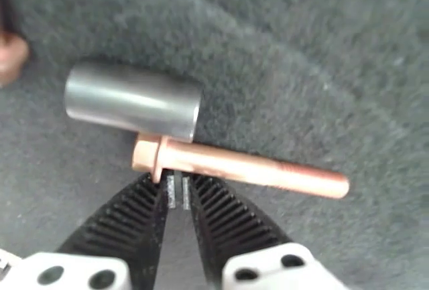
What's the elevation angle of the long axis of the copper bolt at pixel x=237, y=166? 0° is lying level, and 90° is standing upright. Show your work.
Ends: right x=348, y=187; left x=134, y=147
Axis, left to right (right, down, forward): x=0.98, y=0.19, z=0.07
Up: x=-0.15, y=0.65, z=-0.74
Result: 5 degrees
